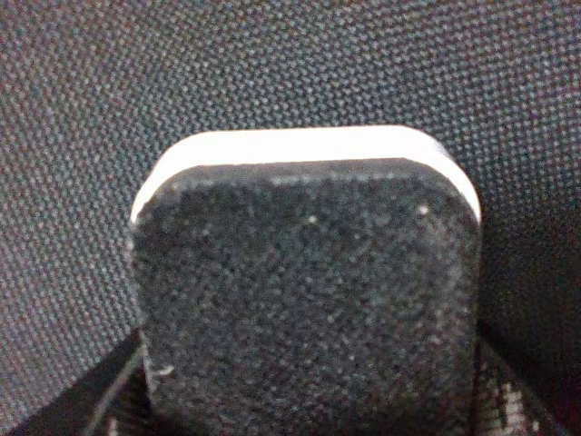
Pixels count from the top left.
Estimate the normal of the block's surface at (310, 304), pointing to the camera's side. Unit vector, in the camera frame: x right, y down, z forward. [-0.01, 0.34, -0.94]
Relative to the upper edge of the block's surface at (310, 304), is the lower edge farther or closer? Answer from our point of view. Farther.
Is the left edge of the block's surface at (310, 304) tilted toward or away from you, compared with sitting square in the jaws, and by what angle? Away from me by 1 deg.
